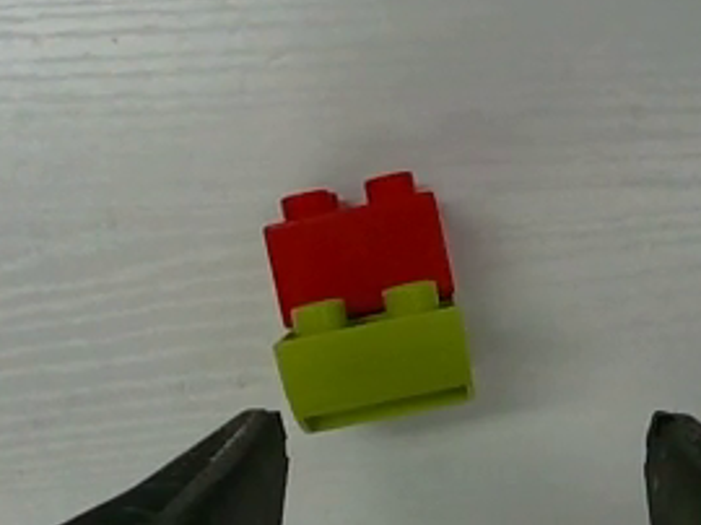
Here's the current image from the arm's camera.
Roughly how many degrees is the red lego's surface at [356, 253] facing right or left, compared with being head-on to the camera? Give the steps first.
Normal (right, down, forward): [-0.08, -0.05, -1.00]
Result: left by 4 degrees
